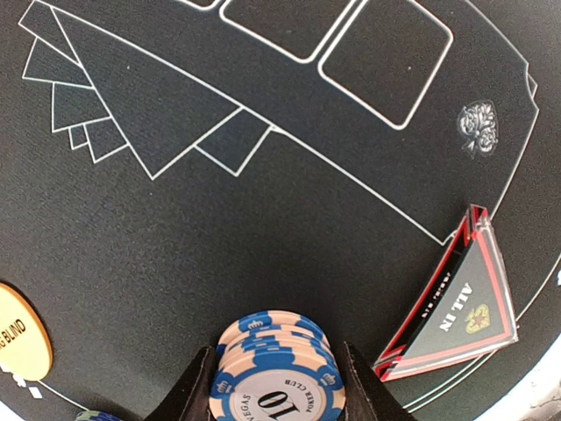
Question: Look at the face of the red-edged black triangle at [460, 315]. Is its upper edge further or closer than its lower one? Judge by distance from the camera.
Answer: Closer

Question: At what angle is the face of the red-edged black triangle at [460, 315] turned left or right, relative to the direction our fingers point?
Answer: 3° right

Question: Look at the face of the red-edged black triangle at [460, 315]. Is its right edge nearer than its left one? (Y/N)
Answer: N

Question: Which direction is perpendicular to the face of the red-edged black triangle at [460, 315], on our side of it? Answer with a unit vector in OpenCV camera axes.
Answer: (0.08, 0.14, -0.99)

